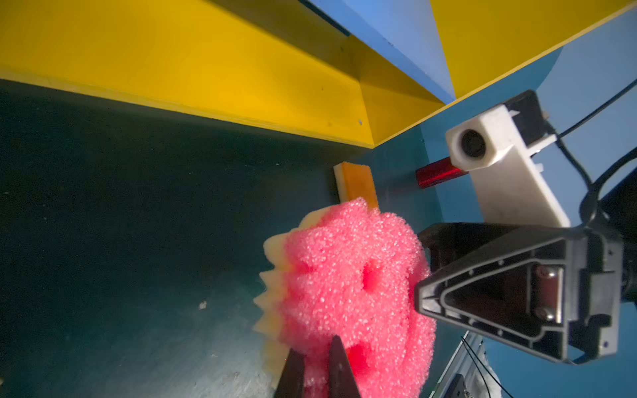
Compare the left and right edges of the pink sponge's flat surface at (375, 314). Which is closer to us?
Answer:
Left
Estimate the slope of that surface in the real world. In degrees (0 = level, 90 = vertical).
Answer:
6 degrees
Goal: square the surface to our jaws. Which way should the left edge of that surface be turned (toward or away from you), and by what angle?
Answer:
Turn it 36 degrees away from me
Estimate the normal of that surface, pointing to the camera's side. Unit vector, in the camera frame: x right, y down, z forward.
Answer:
(0.61, -0.21, -0.76)
